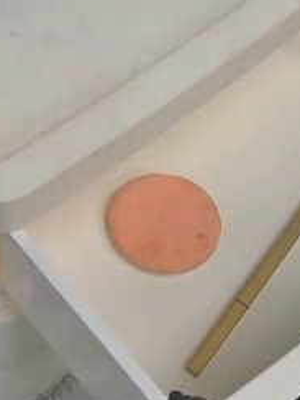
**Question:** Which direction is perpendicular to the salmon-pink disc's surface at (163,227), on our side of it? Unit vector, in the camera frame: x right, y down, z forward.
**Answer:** [0.25, -0.41, -0.88]

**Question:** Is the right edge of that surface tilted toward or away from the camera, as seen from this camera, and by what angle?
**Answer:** Away from the camera by 17 degrees

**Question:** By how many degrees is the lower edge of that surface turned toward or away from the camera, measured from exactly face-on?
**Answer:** Toward the camera by 23 degrees

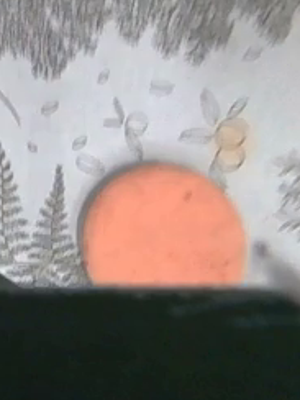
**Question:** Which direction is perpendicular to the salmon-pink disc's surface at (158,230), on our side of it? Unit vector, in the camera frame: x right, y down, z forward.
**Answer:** [0.31, 0.12, -0.94]

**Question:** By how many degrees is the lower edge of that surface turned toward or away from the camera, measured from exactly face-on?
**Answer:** Away from the camera by 9 degrees

